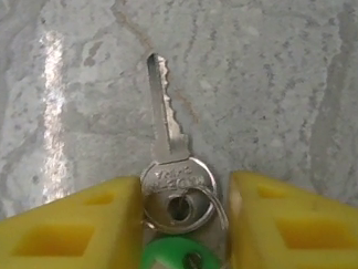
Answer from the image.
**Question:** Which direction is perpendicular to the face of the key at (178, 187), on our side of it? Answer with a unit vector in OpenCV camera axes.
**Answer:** x=-0.09, y=-0.20, z=-0.98

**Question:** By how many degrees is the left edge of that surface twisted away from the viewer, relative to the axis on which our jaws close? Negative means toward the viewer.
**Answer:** 4

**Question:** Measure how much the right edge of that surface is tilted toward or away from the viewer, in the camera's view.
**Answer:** toward by 5°

